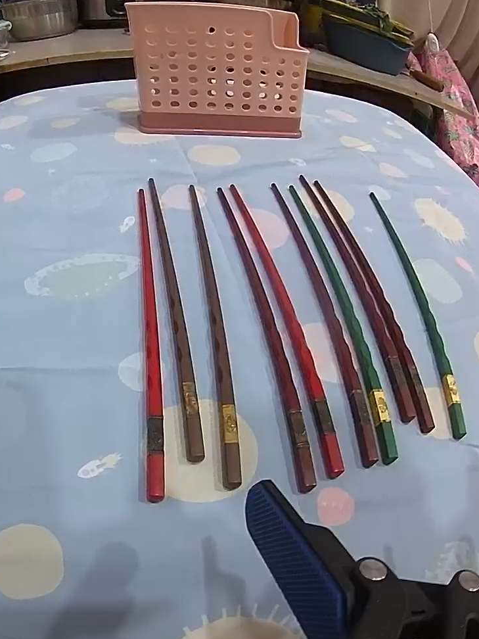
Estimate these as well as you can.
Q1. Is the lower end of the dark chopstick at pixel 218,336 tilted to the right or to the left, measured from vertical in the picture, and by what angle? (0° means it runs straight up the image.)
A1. Right by 8 deg

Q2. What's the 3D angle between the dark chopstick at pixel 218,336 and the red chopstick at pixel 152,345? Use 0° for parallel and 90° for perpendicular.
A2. 2 deg

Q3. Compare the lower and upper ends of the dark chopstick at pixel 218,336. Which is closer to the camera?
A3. Lower

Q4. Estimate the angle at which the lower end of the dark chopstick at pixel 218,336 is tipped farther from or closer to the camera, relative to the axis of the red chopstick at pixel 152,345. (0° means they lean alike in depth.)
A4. Closer by 1 deg

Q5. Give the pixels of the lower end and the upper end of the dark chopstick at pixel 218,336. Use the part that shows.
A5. 232,489 and 190,185

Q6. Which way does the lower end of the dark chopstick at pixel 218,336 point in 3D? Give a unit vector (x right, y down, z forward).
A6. x=0.14, y=0.74, z=-0.65

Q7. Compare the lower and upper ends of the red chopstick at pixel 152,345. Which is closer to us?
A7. Lower

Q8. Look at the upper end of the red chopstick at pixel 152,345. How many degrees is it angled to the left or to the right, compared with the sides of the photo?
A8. Left by 3 deg

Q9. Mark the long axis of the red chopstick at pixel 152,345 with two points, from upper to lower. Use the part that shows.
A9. 140,188 and 155,502

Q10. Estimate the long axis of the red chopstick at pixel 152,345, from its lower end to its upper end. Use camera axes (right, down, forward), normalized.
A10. x=-0.17, y=-0.75, z=0.64

